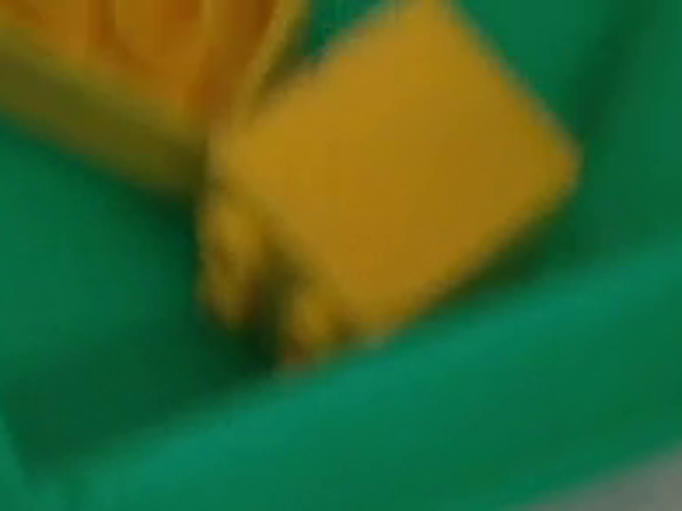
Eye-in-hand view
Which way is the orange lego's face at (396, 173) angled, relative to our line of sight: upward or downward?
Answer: Up.
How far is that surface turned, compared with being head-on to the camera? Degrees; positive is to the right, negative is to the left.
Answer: 11
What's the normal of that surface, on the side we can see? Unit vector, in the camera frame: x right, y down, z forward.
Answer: x=0.13, y=-0.45, z=-0.88
